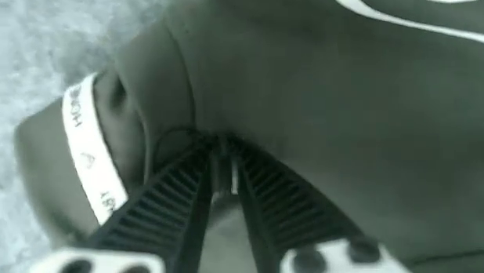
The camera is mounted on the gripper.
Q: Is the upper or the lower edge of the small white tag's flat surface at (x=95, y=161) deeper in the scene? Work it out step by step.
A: Normal (right, down, forward): x=-0.19, y=0.18, z=-0.97
Result: lower
